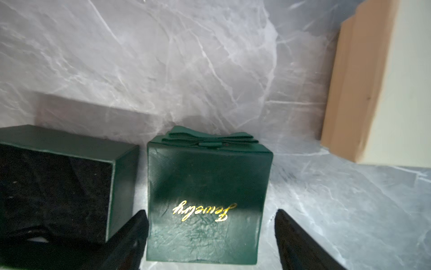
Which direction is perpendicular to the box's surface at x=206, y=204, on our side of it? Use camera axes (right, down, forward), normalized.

[0.05, 0.19, -0.98]

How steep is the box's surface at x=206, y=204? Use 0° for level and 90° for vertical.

0°

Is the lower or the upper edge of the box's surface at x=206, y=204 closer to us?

Upper

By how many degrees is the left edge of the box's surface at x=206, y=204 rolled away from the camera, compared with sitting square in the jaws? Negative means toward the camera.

-2

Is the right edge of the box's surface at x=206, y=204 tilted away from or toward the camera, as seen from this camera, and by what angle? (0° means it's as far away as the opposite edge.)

0°

